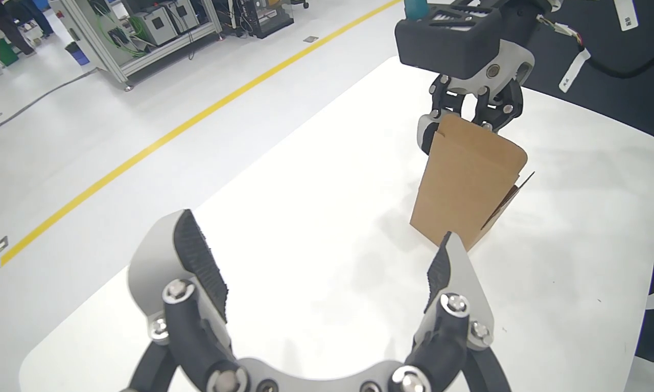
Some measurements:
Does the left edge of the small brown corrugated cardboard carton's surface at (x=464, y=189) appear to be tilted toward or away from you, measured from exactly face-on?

Away

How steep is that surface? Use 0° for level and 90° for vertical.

88°

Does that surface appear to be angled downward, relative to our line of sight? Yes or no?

Yes

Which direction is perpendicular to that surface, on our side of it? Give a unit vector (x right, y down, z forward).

x=-0.78, y=0.52, z=-0.34

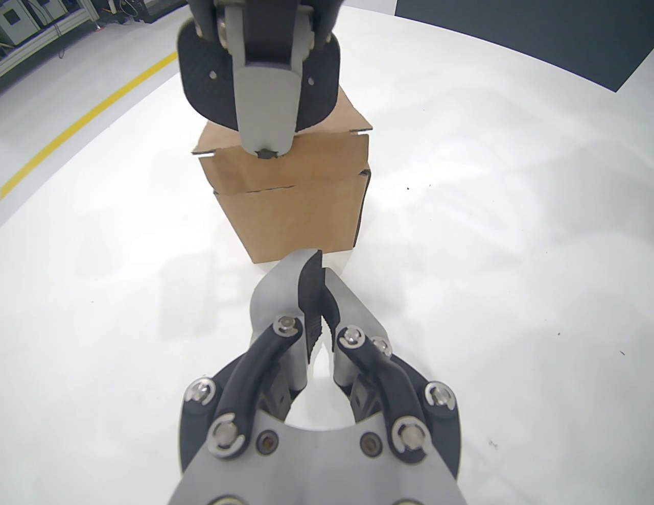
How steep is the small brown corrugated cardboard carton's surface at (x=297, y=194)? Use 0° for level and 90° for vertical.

81°

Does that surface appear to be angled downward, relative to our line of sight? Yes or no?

Yes

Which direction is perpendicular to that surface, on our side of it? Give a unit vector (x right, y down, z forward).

x=0.17, y=0.78, z=-0.60

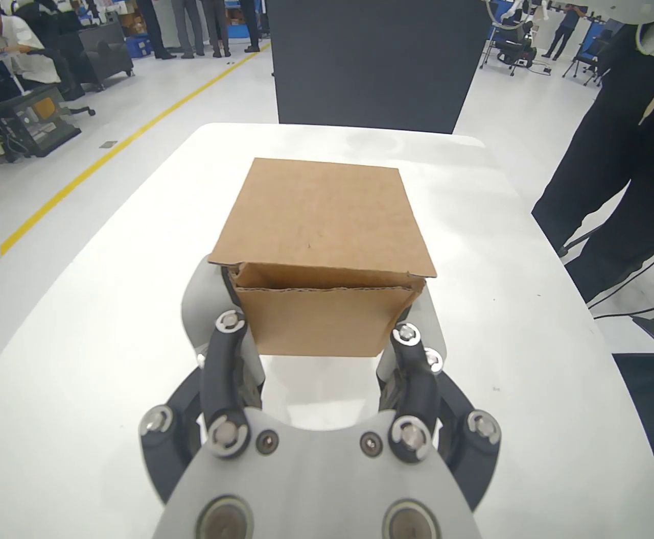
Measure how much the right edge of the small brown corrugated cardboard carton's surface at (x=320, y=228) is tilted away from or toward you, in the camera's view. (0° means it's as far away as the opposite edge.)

Away by 6°

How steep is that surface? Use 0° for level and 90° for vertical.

4°

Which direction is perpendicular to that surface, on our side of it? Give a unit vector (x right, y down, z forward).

x=0.09, y=-0.65, z=-0.76

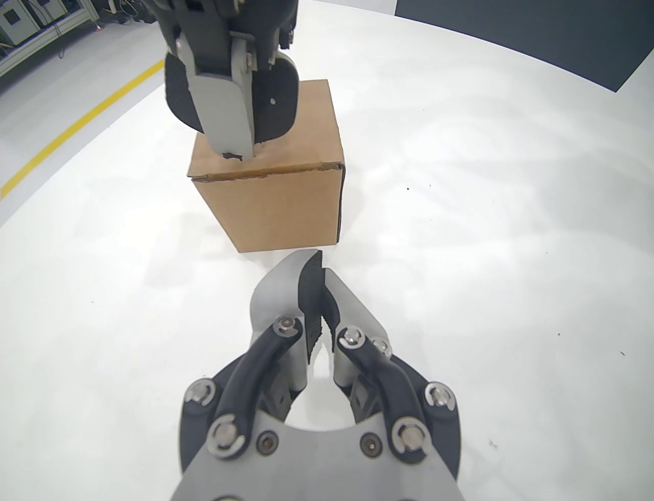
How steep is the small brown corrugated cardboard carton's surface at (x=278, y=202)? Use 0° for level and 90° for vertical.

88°

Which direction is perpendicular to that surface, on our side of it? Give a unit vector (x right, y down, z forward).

x=0.11, y=0.85, z=-0.52

